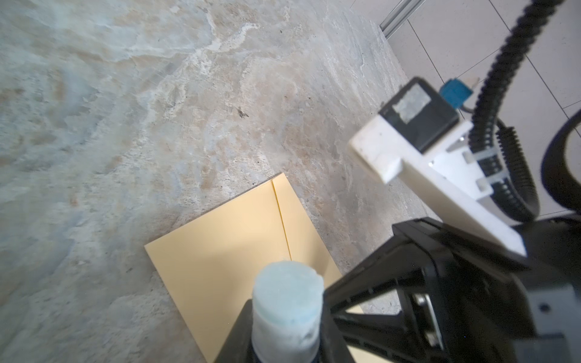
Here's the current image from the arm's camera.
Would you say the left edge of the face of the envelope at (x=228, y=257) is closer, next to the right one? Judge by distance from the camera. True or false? true
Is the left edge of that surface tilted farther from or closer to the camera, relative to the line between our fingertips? closer
